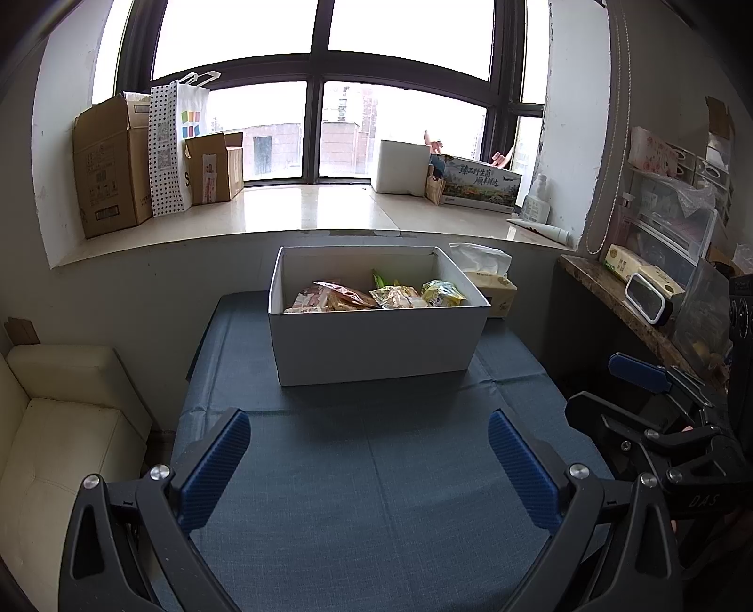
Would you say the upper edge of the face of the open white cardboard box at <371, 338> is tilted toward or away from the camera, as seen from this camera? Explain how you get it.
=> Normal (right, down, forward): (0.21, 0.55, -0.81)
Result: toward
